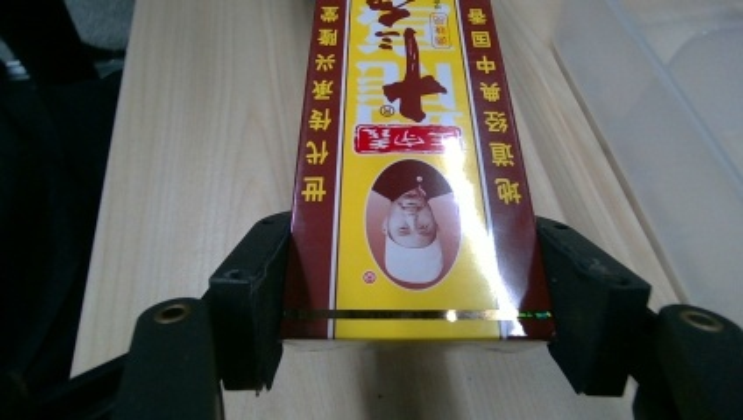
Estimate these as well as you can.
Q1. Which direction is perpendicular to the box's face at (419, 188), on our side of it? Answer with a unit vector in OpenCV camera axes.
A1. [0.00, -0.38, -0.93]

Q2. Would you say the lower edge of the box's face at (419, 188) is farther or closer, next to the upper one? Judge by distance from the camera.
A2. closer

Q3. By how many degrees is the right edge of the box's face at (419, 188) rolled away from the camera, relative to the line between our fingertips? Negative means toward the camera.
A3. 0

